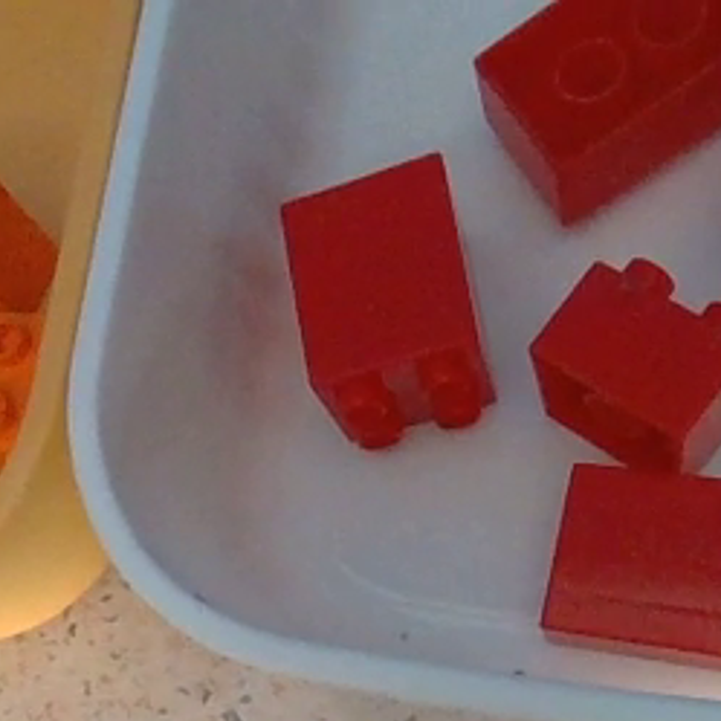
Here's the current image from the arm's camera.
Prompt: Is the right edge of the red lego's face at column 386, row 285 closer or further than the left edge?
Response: Closer.

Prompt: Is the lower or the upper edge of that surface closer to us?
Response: Lower.

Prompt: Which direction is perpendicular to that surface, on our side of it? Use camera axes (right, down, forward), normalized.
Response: x=-0.23, y=-0.36, z=-0.90

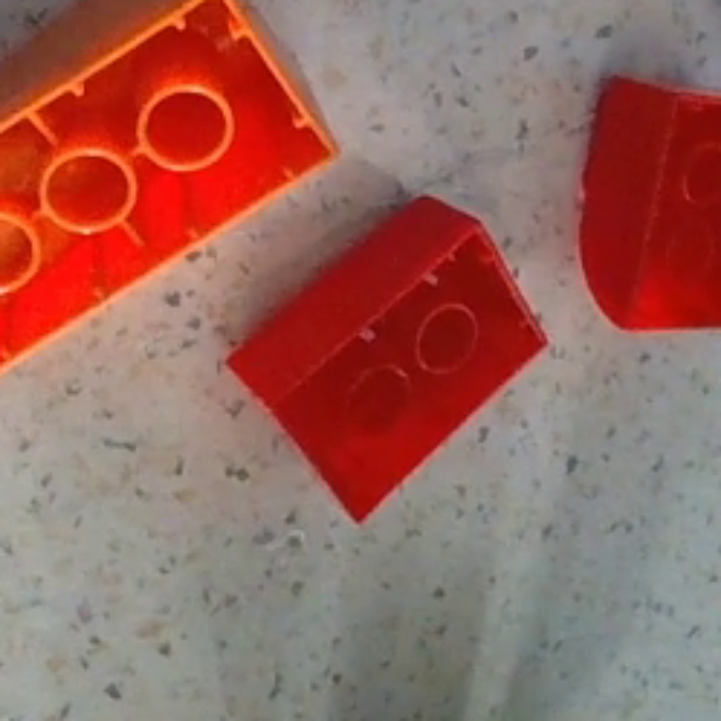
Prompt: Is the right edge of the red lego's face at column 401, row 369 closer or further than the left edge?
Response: Further.

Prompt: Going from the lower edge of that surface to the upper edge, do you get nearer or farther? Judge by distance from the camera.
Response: Nearer.

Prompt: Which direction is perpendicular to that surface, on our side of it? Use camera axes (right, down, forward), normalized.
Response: x=0.44, y=0.31, z=-0.85

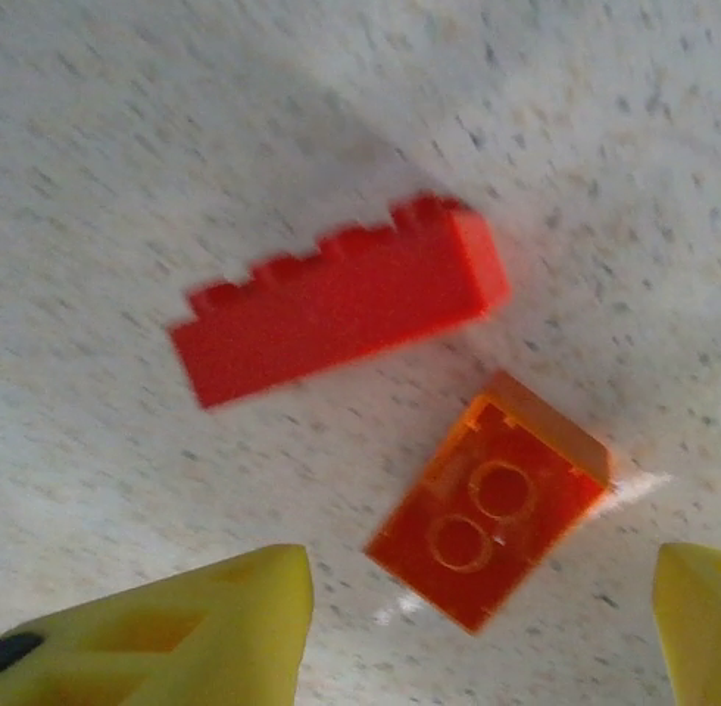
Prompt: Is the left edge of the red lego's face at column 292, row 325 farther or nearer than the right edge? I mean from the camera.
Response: Farther.

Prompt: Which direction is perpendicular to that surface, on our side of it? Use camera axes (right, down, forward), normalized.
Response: x=-0.36, y=0.16, z=-0.92

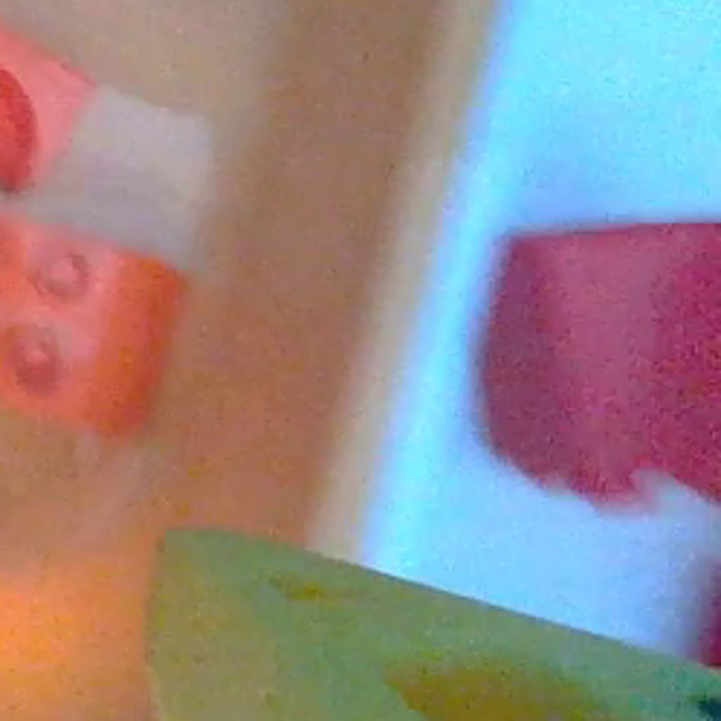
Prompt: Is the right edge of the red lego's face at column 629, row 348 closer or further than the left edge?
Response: Further.

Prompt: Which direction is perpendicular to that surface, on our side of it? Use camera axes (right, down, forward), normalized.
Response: x=0.30, y=0.09, z=-0.95

